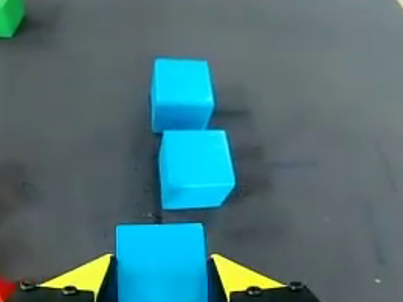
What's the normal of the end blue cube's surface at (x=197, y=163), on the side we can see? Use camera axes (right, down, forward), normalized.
(0.16, -0.44, -0.89)
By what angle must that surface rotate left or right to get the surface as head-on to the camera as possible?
turn it 9° left
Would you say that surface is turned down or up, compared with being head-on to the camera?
up
